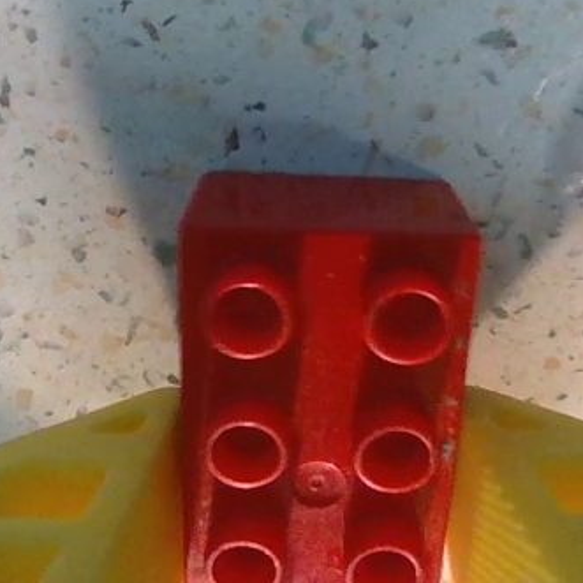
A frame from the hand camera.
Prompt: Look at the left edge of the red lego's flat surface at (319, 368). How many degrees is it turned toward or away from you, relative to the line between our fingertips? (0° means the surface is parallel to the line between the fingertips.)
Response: 1° toward

